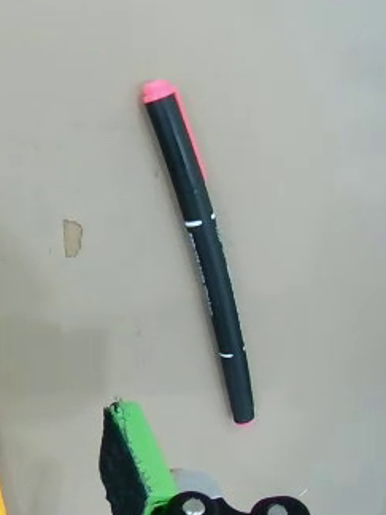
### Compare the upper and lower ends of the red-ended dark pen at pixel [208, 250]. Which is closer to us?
upper

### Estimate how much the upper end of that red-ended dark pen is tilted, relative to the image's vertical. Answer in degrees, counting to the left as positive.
15

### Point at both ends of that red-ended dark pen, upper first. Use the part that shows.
[155, 80] and [244, 423]

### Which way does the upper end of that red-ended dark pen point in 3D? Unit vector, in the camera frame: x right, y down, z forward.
(-0.25, -0.92, -0.31)

